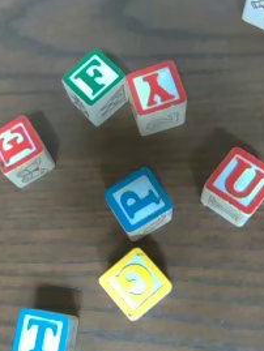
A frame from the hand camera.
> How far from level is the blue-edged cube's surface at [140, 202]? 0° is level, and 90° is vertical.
1 deg
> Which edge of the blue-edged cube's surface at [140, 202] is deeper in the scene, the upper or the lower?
upper
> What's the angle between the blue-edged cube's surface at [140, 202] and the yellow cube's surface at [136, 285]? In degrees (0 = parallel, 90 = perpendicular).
2 deg
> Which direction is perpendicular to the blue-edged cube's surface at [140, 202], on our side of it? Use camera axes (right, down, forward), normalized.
(-0.08, -0.30, -0.95)
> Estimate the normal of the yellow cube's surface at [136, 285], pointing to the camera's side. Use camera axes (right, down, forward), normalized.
(-0.04, -0.30, -0.95)
